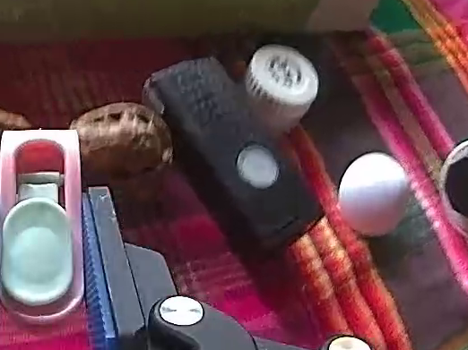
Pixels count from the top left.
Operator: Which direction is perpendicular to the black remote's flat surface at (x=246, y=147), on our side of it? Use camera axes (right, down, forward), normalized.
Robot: x=0.33, y=-0.51, z=-0.80
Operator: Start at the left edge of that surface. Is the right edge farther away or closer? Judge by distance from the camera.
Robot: farther away
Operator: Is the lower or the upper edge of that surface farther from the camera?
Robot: the upper edge
